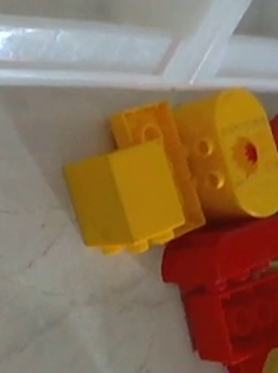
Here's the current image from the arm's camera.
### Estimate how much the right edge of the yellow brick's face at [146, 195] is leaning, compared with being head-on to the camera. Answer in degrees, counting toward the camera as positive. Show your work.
Normal (right, down, forward): (0.65, -0.14, -0.75)
Result: -41

